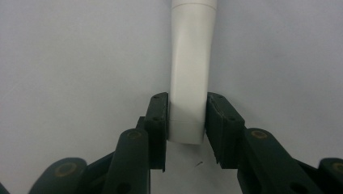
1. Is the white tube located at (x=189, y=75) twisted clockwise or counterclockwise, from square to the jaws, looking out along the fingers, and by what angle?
Clockwise by 1°.
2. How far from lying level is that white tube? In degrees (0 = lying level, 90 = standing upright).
7°.
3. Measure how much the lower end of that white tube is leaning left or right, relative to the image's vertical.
Left by 3°.
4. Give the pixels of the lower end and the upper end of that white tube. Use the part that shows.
(x=185, y=143) and (x=192, y=0)
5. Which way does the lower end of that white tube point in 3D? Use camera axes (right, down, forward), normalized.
x=-0.03, y=0.98, z=0.20
